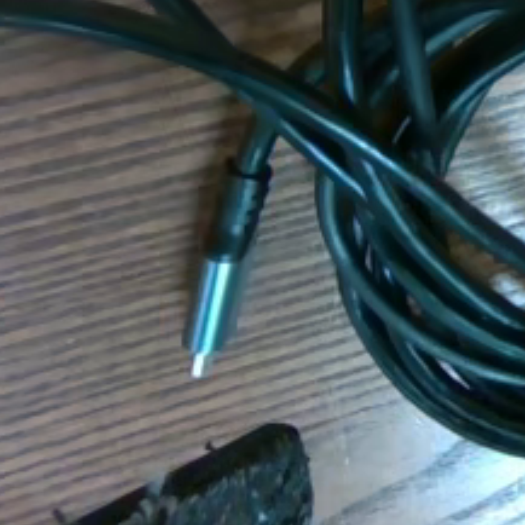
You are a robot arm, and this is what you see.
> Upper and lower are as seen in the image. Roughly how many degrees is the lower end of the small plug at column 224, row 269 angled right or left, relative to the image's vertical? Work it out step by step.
Ends: lower column 197, row 376; upper column 249, row 166
Result: 14 degrees left.
